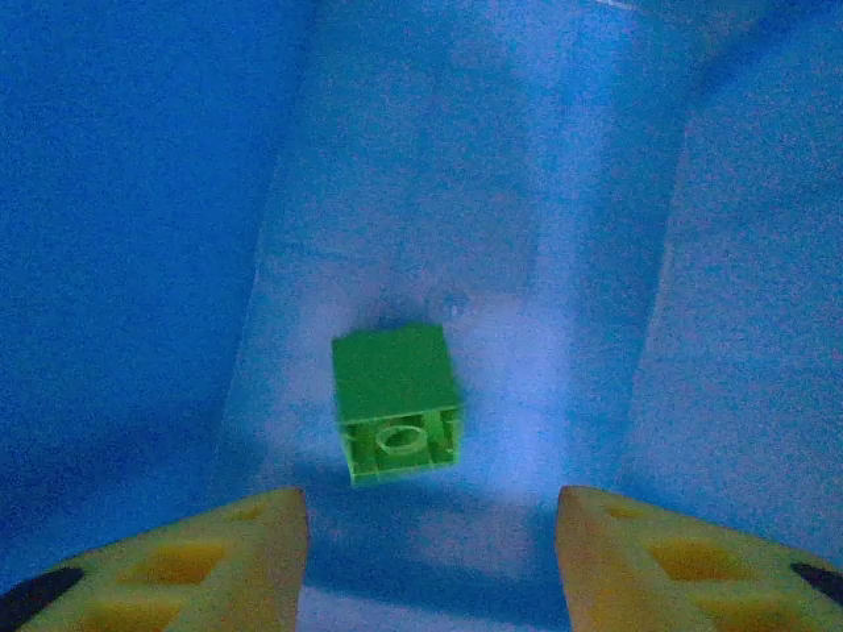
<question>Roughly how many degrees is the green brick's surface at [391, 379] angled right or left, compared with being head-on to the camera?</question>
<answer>Left by 4°.</answer>
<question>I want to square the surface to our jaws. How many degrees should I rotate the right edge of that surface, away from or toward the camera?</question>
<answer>0°.</answer>
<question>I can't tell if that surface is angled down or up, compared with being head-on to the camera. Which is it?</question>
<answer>Up.</answer>
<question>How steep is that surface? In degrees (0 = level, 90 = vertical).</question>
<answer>48°.</answer>
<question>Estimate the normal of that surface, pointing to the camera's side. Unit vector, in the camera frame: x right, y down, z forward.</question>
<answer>x=-0.02, y=-0.76, z=-0.65</answer>
